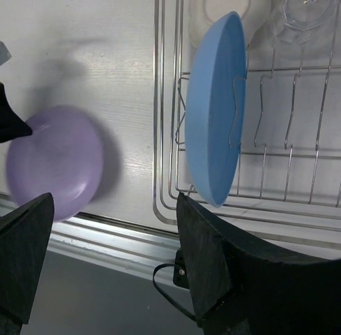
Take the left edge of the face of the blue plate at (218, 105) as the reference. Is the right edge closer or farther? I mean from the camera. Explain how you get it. Normal (right, down, forward): x=0.92, y=0.10, z=-0.37
Result: Farther.
